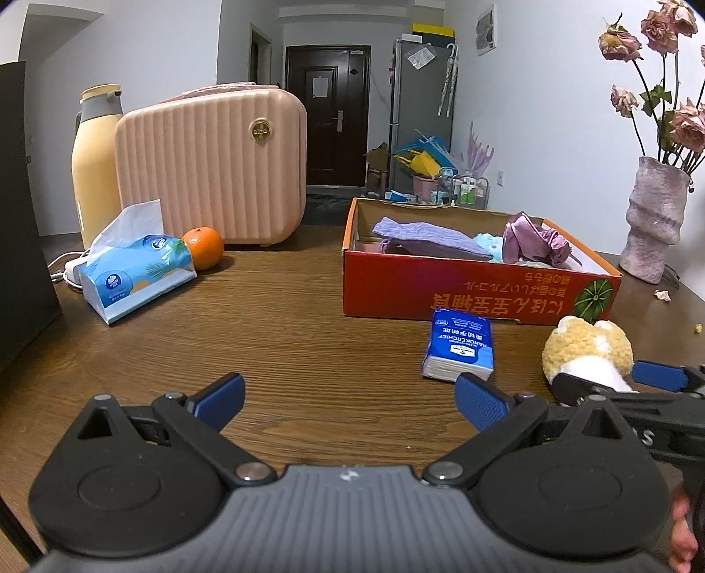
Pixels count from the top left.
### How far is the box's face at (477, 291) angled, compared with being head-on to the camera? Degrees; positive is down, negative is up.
33

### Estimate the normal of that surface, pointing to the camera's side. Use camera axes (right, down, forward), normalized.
x=-0.05, y=0.51, z=-0.86

